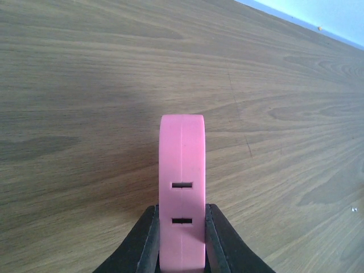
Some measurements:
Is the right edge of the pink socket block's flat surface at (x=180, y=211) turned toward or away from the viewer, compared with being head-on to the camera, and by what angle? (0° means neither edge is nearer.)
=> 2 deg toward the viewer.
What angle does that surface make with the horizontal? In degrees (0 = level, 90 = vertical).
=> 38 deg.
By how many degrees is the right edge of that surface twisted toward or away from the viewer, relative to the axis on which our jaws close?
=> 1 deg toward the viewer.
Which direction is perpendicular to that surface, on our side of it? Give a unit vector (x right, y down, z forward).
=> (-0.02, -0.05, -1.00)
